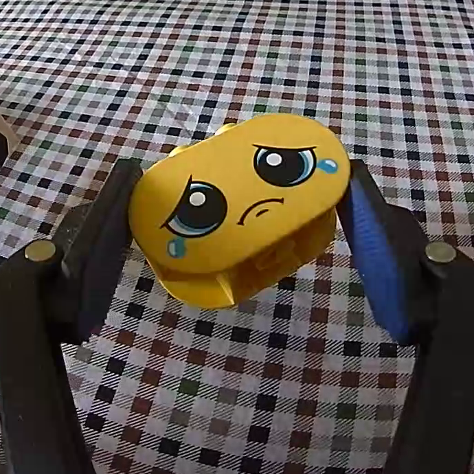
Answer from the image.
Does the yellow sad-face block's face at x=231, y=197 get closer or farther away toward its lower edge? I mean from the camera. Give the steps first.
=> Normal (right, down, forward): [-0.08, -0.46, -0.88]
Result: Closer.
